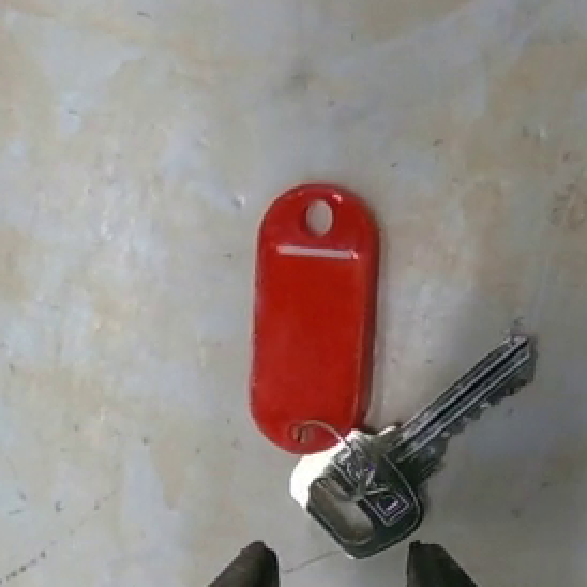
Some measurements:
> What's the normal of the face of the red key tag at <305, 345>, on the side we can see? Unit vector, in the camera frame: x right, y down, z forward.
[-0.35, 0.06, -0.93]
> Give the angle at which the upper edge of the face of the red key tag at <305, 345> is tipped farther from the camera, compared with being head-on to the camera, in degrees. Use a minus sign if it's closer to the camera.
-7
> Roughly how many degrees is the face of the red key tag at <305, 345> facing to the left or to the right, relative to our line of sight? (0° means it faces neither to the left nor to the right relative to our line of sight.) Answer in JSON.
{"direction": "left", "degrees": 20}
